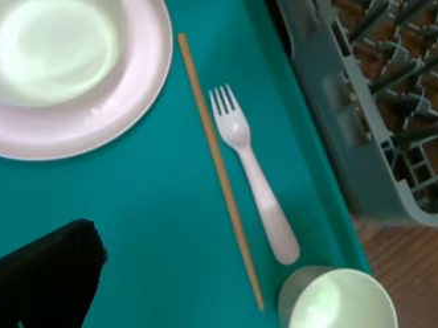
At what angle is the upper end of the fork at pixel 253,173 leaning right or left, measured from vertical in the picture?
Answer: left by 24°
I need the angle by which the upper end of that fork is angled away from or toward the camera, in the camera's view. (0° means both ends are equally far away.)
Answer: 0°
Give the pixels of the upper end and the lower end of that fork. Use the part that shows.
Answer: 216,88 and 292,262
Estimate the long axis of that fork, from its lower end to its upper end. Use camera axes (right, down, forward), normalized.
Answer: x=-0.40, y=-0.91, z=0.05
